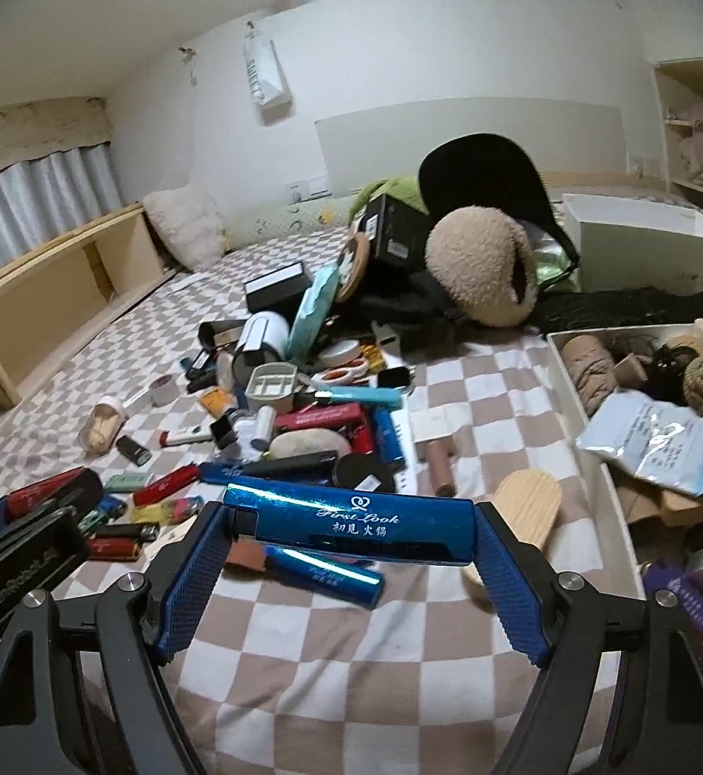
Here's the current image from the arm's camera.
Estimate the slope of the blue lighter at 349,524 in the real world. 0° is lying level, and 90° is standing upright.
14°.
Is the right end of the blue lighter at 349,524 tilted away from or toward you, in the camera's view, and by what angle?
Toward me by 3°.
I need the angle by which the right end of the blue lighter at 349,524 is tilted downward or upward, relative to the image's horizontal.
Downward by 7°.
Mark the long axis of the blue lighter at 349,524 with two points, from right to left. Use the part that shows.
478,536 and 221,502
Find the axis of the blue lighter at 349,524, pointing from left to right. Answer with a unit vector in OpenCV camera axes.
x=0.99, y=0.11, z=-0.08
